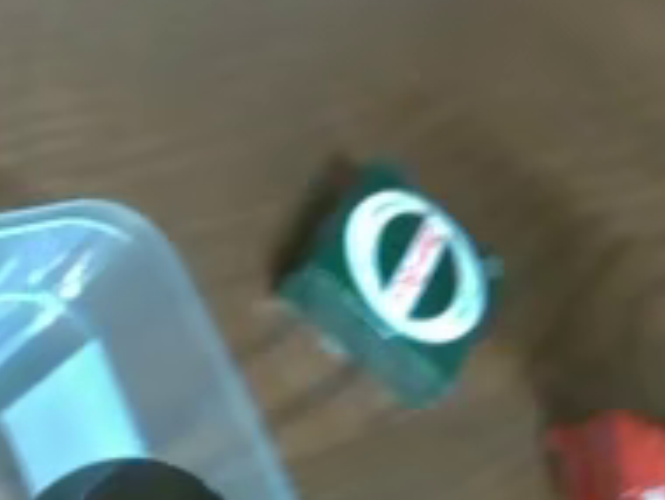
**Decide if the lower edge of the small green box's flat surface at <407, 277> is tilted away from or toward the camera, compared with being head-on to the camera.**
Toward the camera

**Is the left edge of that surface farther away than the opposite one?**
No

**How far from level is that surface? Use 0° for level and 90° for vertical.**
3 degrees

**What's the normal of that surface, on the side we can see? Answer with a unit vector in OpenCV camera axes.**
x=0.57, y=-0.40, z=-0.72

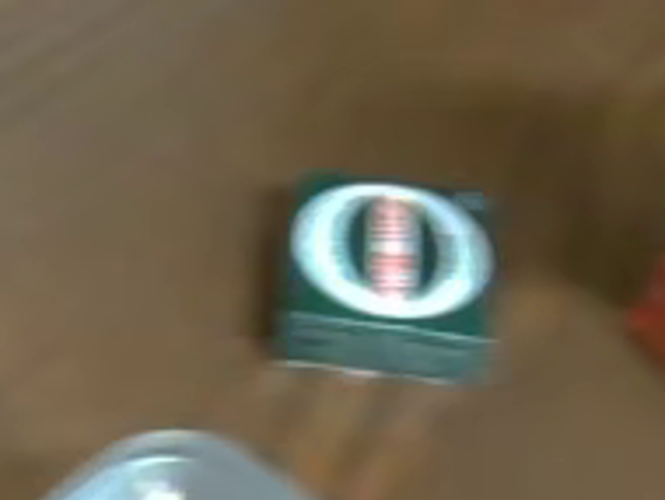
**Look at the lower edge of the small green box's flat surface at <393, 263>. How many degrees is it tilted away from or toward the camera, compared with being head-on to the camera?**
43 degrees toward the camera

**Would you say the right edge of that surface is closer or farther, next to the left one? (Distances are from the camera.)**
Farther

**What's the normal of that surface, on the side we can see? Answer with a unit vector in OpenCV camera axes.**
x=0.21, y=-0.67, z=-0.71

